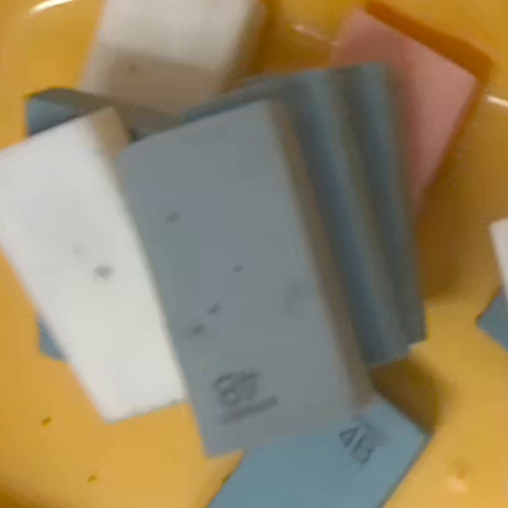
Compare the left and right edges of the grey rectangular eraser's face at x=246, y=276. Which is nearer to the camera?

right

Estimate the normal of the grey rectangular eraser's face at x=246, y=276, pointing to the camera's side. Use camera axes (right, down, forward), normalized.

(-0.43, -0.01, -0.90)

